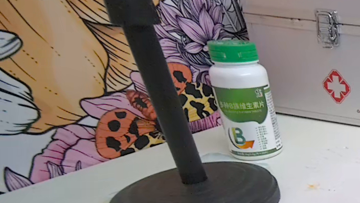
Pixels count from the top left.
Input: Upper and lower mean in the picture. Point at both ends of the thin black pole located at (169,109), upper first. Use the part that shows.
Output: (138,25) and (195,183)
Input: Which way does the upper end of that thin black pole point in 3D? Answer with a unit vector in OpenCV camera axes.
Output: x=-0.19, y=-0.92, z=-0.35
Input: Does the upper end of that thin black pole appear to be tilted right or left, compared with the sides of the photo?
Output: left
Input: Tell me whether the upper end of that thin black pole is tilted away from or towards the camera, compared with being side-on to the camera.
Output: towards
